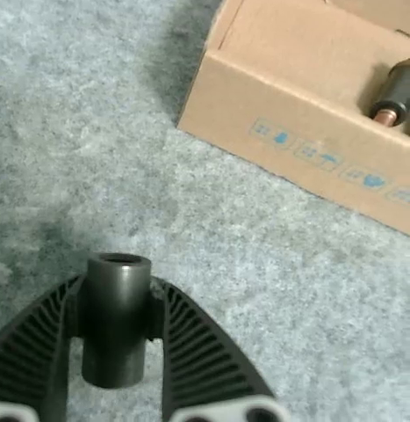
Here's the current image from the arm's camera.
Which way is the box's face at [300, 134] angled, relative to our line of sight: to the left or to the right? To the left
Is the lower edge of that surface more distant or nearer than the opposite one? More distant
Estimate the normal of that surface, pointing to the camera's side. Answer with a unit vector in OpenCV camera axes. x=-0.30, y=0.81, z=-0.50
